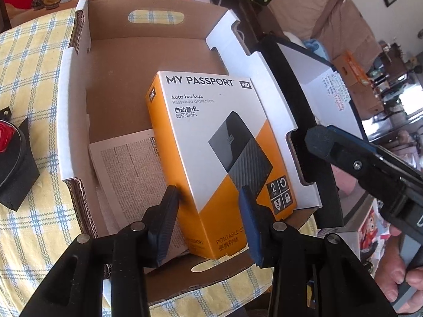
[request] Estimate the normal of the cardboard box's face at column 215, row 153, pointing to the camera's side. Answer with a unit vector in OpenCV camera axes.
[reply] (0.51, -0.27, -0.82)
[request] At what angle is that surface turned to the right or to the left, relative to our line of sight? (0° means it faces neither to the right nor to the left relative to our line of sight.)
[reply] 34 degrees right
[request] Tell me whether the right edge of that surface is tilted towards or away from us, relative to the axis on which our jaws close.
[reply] away
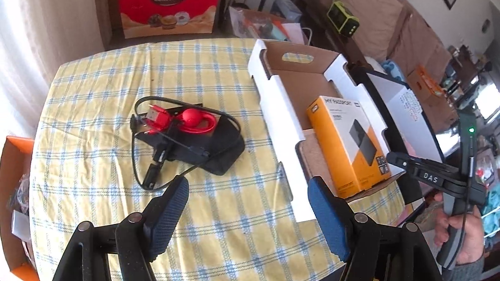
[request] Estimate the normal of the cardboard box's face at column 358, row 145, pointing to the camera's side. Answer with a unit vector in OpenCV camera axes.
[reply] (0.36, -0.46, -0.81)
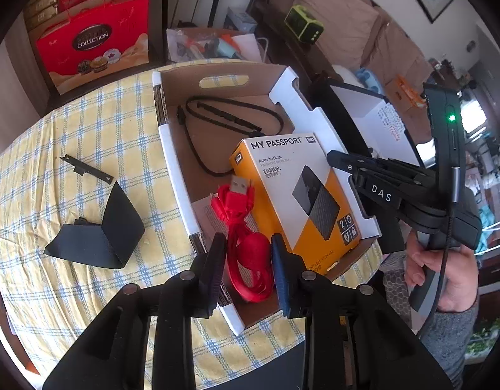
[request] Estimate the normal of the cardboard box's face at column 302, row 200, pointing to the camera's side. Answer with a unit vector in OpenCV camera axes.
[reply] (0.40, -0.34, -0.85)
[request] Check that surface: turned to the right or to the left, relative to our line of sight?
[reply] right
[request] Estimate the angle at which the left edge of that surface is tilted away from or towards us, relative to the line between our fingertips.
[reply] 22 degrees towards
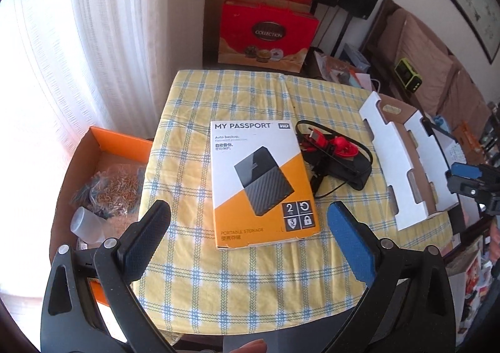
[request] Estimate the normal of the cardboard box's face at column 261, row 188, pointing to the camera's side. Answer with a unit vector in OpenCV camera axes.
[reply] (0.14, -0.41, -0.90)
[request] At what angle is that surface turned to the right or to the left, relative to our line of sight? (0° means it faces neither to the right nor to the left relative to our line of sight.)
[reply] 12 degrees right
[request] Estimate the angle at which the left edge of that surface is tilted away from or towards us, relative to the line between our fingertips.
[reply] 7 degrees towards
